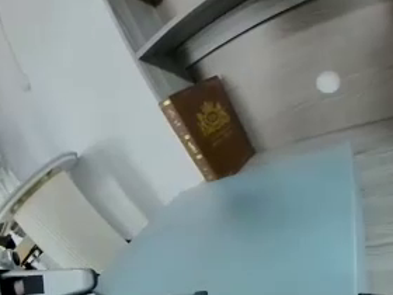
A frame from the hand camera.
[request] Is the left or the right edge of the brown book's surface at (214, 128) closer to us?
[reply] Left
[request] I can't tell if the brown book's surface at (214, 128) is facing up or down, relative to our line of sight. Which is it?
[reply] Up
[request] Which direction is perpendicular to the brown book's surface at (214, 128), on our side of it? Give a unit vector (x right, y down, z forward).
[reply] [0.55, -0.18, -0.81]
